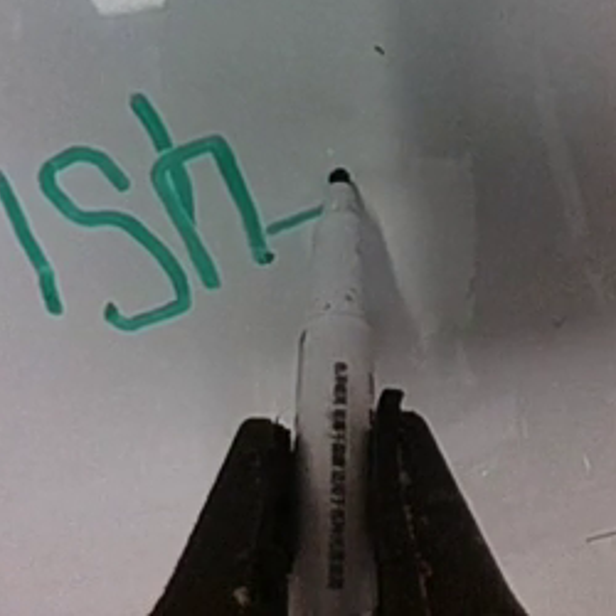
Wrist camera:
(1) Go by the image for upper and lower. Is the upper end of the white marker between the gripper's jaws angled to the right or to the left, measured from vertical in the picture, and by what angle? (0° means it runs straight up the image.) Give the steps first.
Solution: Ends: upper (341, 171); lower (328, 615)
Result: right by 2°
